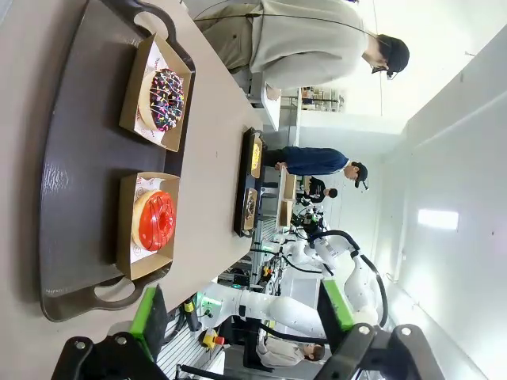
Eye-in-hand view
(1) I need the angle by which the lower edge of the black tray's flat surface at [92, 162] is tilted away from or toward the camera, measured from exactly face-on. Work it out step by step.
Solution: Normal (right, down, forward): (0.97, 0.09, -0.22)
Result: 4 degrees away
